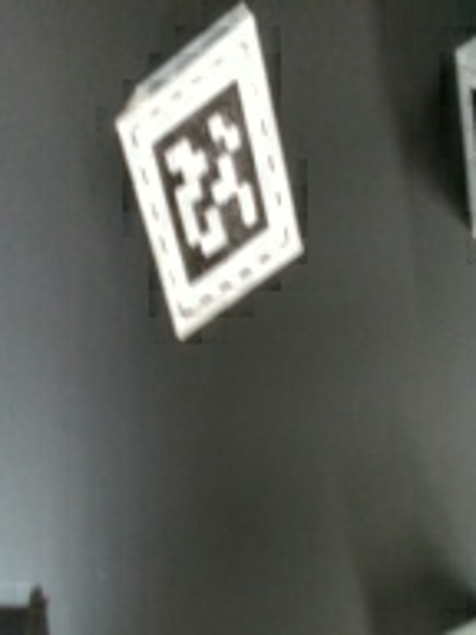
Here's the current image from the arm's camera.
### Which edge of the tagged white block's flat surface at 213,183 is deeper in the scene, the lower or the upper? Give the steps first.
Normal (right, down, forward): (0.04, 0.33, -0.94)
Result: Lower.

